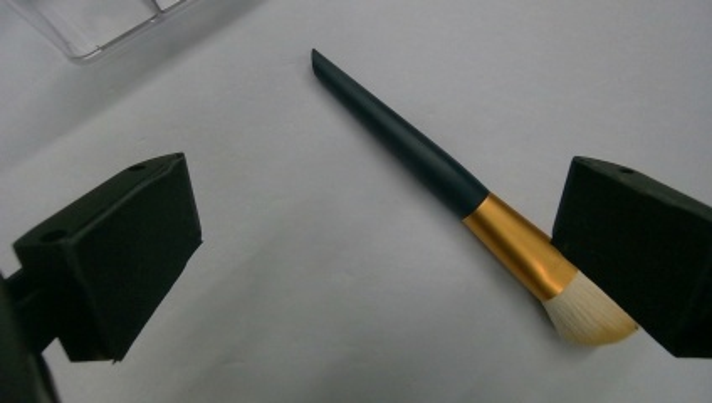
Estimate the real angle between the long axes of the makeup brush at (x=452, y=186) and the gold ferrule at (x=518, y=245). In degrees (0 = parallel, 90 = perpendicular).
1 degree.
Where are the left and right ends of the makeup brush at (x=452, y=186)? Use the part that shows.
(x=308, y=56) and (x=621, y=341)
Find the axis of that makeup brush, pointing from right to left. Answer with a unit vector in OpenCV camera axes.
(-0.71, -0.69, 0.15)
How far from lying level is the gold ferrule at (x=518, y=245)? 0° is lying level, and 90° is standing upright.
3 degrees.
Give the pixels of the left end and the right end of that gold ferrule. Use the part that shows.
(x=477, y=206) and (x=563, y=289)
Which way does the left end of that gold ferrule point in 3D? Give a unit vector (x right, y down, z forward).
(-0.69, -0.70, 0.15)
